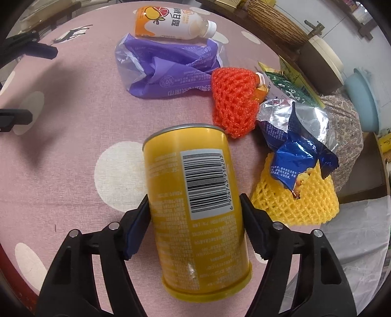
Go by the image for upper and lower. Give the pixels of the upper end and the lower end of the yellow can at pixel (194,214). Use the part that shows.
(181,125) and (209,301)
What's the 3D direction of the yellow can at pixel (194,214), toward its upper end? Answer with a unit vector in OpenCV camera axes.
[-0.15, -0.96, 0.24]
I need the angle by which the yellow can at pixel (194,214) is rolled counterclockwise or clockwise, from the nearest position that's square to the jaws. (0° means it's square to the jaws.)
CCW by 10°
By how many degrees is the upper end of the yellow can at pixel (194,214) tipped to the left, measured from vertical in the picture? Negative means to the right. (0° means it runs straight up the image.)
9
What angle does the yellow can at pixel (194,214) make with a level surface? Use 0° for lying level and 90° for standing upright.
0°
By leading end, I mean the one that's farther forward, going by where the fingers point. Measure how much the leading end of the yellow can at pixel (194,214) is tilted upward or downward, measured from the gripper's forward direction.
up by 60°
